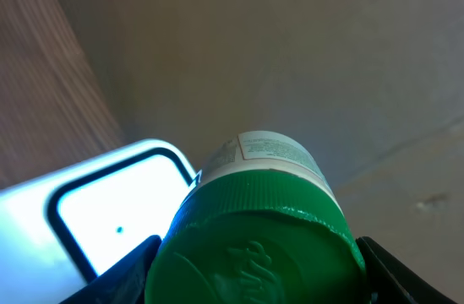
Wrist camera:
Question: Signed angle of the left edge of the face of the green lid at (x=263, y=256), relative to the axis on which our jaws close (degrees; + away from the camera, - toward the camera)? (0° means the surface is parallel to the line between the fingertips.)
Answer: -4

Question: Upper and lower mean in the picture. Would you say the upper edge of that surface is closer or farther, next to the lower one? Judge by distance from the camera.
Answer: Closer.

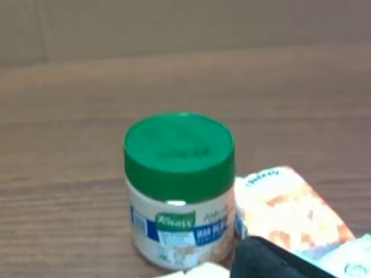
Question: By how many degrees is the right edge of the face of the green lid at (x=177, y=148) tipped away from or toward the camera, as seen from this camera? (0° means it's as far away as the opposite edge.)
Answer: Toward by 3 degrees.

